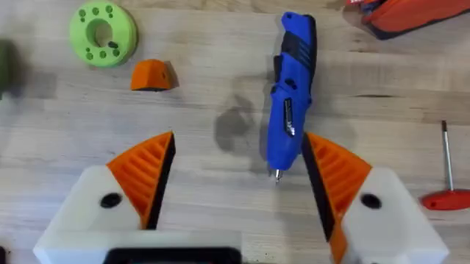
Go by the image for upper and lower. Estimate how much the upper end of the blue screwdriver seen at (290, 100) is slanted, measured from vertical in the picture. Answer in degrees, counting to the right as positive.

9

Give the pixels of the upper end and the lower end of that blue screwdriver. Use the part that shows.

(304, 13) and (277, 182)

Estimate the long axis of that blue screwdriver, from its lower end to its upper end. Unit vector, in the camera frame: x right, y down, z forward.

x=0.14, y=-0.99, z=-0.10

